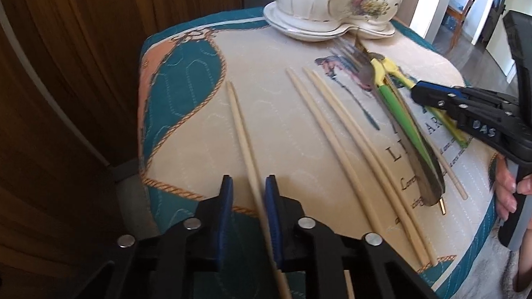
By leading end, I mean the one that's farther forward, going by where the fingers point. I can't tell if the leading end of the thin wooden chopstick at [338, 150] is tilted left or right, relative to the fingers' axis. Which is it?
Left.
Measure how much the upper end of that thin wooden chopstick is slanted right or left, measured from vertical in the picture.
29 deg left.
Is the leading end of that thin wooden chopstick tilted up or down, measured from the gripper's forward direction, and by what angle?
39 deg up.
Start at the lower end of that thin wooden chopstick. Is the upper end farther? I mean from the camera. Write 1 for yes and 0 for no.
1
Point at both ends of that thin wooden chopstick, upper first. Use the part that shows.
[287, 68] and [380, 236]
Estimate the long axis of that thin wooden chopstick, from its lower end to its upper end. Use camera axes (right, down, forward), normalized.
(-0.33, -0.82, 0.46)
